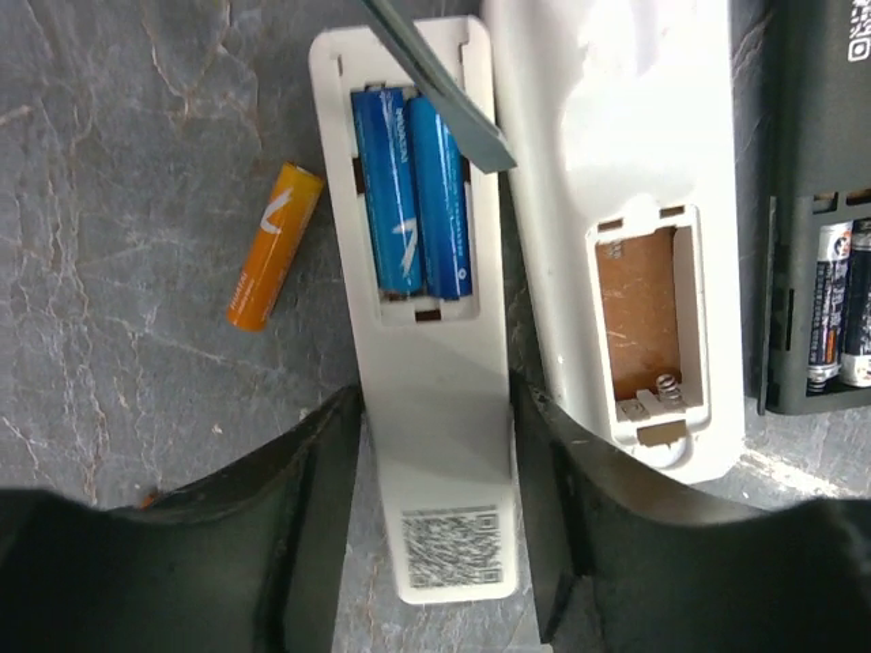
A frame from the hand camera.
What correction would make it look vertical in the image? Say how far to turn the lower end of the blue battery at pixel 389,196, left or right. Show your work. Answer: Ends: lower 400,294; upper 378,89
Result: turn it 6 degrees left
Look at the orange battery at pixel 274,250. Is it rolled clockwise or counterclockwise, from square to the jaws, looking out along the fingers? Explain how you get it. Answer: Ends: upper 305,171; lower 242,329
Axis, lower to upper (right, down, forward): (0.45, -0.84, -0.32)
Fingers: (0.00, -0.76, 0.65)
Result: clockwise
